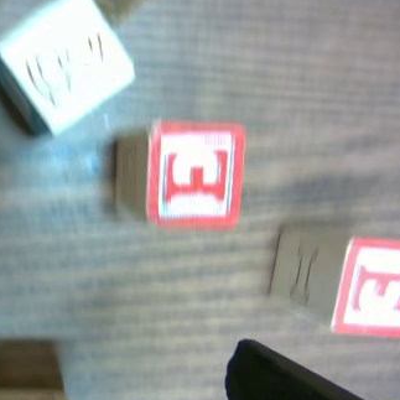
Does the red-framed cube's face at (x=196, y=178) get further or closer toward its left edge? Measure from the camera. closer
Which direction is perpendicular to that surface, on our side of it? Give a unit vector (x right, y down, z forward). (0.47, 0.08, -0.88)
